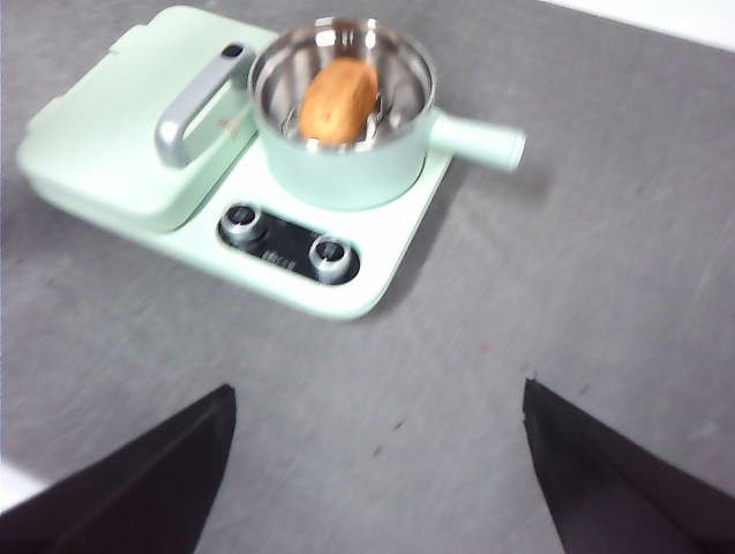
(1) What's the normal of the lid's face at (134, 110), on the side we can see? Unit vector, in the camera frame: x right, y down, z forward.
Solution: (0.00, -0.46, -0.89)
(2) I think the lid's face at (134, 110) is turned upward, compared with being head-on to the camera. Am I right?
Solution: yes
